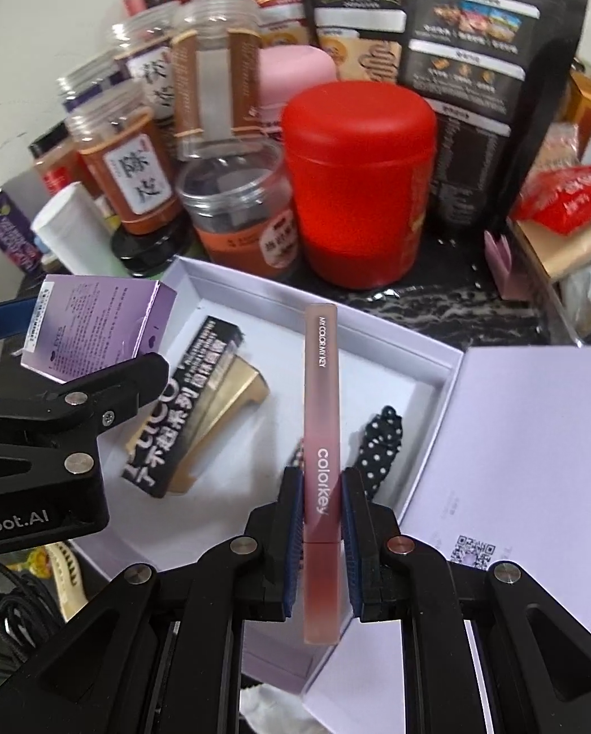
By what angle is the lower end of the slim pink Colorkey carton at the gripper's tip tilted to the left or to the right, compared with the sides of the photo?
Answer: 0°
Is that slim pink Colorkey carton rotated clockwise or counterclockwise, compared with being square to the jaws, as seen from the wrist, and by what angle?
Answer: 0°
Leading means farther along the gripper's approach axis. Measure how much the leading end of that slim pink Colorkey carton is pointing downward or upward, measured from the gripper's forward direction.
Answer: up by 58°
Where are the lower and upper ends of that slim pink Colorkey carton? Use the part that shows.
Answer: (322, 644) and (321, 304)
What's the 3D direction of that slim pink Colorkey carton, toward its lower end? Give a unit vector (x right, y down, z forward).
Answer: [-0.02, 0.94, -0.34]
